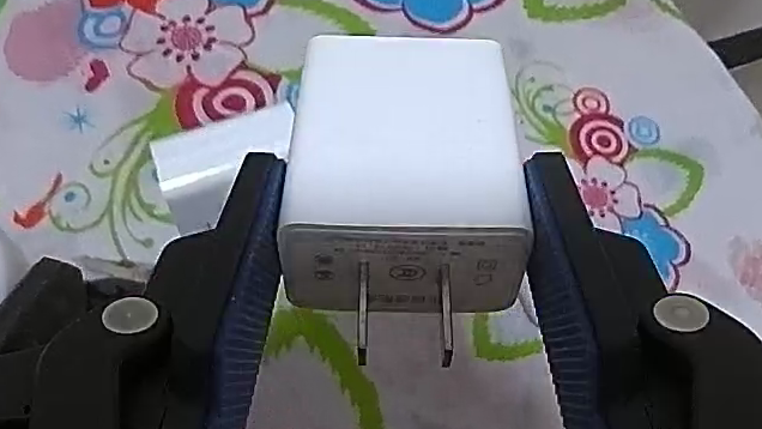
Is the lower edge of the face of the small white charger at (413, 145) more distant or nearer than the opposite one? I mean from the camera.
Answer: Nearer
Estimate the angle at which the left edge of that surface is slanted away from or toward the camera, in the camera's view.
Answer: Toward by 3°
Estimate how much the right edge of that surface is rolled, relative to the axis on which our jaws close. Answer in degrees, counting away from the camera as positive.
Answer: 1
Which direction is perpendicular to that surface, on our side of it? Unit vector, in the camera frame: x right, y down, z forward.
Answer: x=0.00, y=-0.57, z=-0.82
